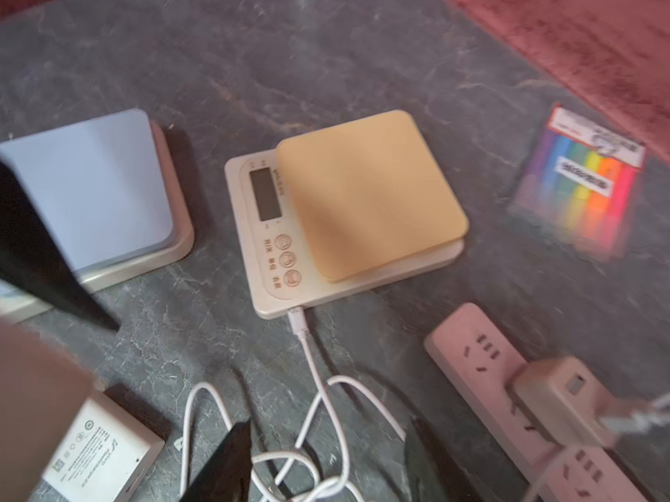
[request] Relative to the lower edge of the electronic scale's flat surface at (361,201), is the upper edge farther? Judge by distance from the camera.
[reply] yep
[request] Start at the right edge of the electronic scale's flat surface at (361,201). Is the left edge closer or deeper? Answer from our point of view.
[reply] closer
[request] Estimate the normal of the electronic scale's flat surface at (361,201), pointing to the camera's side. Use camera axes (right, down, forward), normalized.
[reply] (0.08, -0.39, -0.92)
